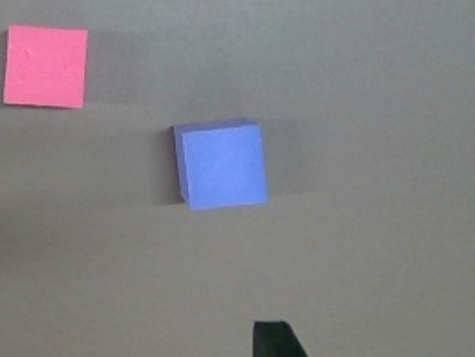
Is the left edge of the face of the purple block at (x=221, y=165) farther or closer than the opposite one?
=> Closer
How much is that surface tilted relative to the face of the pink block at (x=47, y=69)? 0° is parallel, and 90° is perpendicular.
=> 2°
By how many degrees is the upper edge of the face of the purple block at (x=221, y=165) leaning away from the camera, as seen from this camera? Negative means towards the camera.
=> -9
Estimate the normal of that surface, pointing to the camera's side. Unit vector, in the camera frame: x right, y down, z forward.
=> x=0.18, y=0.17, z=-0.97
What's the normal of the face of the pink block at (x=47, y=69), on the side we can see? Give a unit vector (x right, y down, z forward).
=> x=0.21, y=0.16, z=-0.97
